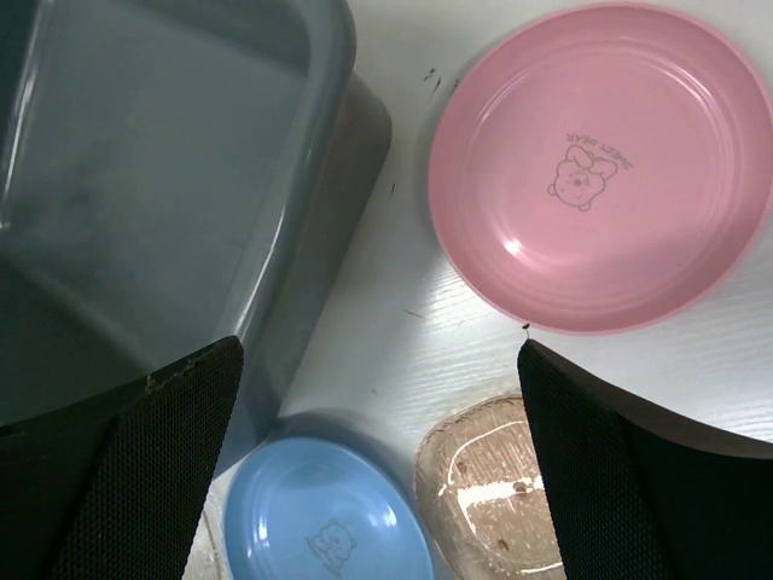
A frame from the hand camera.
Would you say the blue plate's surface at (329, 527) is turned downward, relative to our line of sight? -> yes
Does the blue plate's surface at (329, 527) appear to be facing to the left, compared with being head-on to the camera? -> yes
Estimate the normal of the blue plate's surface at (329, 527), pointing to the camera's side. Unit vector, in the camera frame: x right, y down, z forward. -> [-0.40, 0.07, -0.91]
